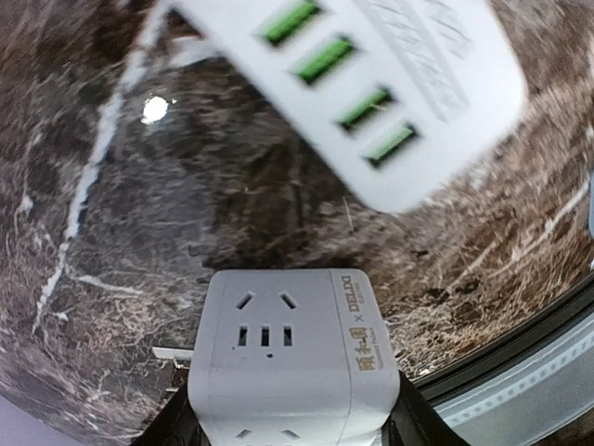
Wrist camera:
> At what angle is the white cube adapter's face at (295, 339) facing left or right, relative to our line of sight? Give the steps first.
Normal (right, down, forward): (0.05, -0.86, -0.51)
Result: Right by 4 deg.
